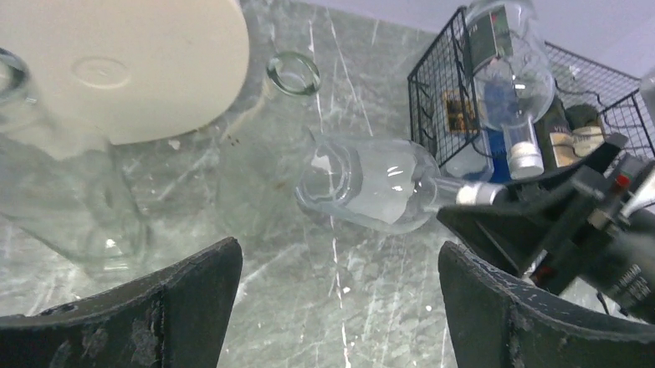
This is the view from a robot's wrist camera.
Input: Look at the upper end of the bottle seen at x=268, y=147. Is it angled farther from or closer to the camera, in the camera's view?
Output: closer
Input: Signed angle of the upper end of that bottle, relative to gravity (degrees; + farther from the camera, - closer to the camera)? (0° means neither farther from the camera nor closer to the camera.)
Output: 10
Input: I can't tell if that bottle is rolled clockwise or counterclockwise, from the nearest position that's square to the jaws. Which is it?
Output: CW
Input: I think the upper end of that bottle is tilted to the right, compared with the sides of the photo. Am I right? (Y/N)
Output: Y
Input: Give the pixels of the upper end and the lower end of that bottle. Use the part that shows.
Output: x=299, y=53 and x=238, y=239
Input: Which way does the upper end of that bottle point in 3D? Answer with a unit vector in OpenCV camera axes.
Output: (0.33, -0.54, -0.77)
